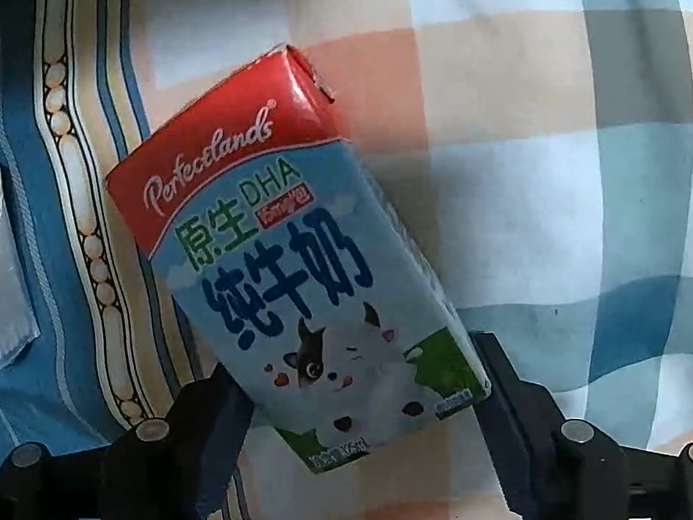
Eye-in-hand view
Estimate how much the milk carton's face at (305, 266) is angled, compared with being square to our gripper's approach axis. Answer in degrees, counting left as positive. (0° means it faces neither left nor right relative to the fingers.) 2
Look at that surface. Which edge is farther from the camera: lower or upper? Lower.
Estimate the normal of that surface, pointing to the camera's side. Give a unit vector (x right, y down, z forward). (-0.06, 0.29, -0.95)
